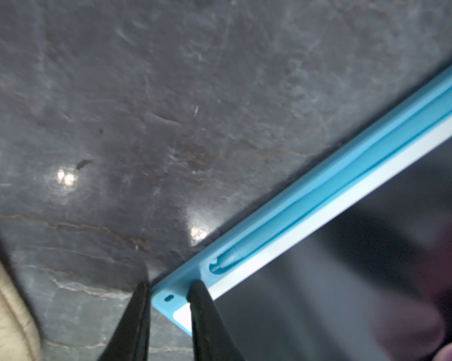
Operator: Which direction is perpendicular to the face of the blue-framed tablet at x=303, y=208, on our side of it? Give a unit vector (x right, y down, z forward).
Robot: x=0.34, y=0.34, z=-0.88
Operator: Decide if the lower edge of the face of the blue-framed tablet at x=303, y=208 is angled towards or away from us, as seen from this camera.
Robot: away
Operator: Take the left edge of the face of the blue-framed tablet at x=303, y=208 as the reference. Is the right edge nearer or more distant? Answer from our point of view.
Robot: more distant
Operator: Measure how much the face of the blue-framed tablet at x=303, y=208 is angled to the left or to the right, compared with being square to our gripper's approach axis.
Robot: right by 4°
